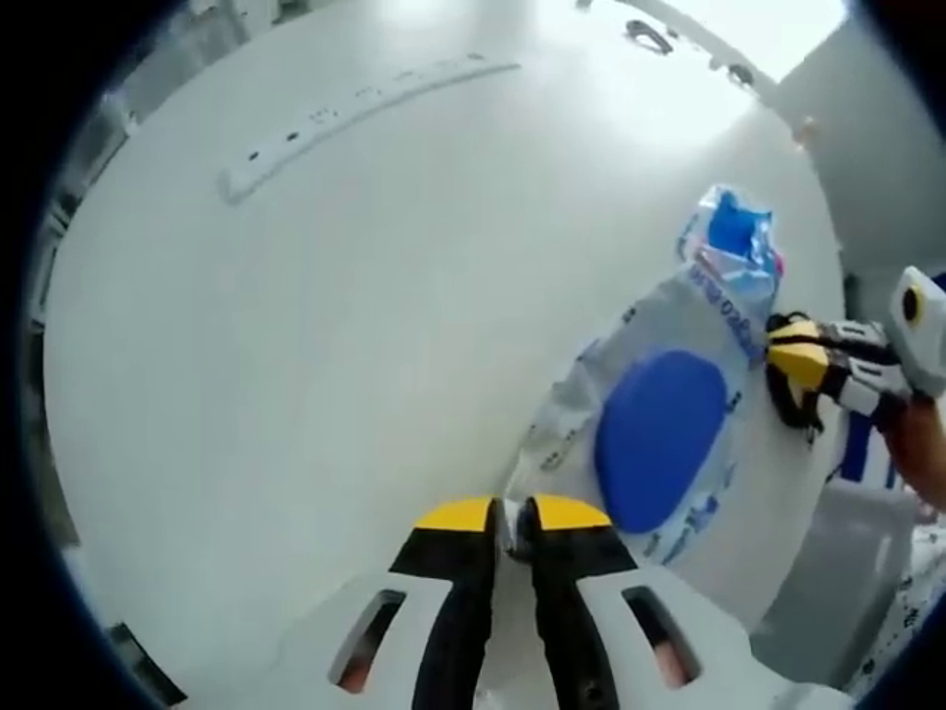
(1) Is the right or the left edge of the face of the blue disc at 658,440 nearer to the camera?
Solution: Left
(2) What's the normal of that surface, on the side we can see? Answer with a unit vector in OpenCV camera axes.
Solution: x=0.12, y=-0.20, z=-0.97
